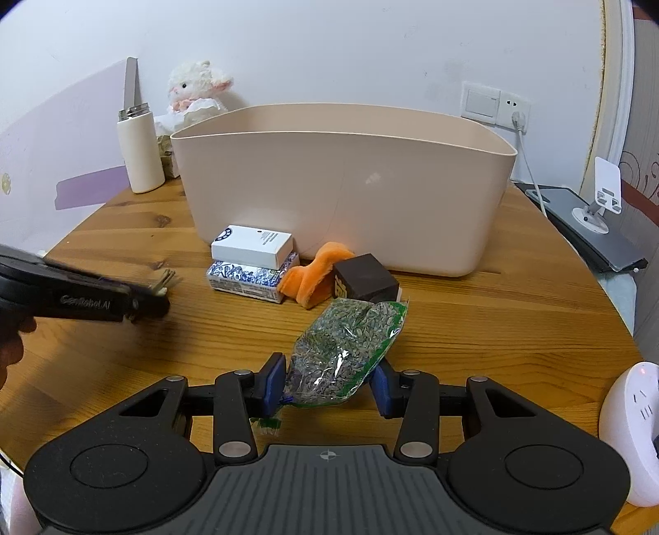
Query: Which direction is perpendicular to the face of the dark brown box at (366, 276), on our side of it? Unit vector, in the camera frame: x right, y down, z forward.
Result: (0.01, -0.80, -0.61)
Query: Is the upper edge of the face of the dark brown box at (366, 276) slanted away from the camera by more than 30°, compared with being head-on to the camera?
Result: Yep.
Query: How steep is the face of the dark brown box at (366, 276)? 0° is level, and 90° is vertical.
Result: 1°.
